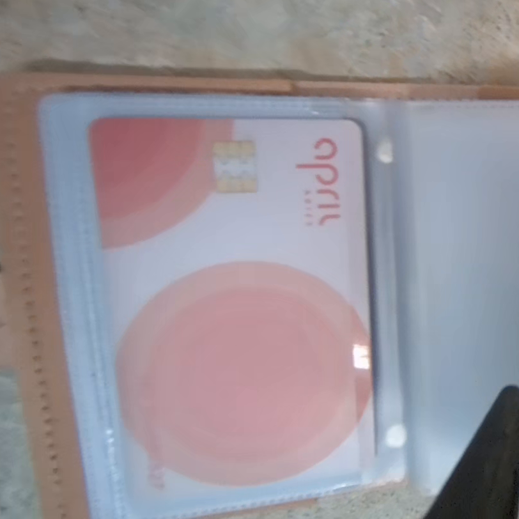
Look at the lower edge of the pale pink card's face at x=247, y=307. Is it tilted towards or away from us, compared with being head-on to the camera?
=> Away.
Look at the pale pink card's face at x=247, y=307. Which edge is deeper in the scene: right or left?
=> Left.
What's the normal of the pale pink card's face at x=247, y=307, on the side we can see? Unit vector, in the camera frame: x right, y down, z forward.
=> (-0.41, 0.27, -0.87)
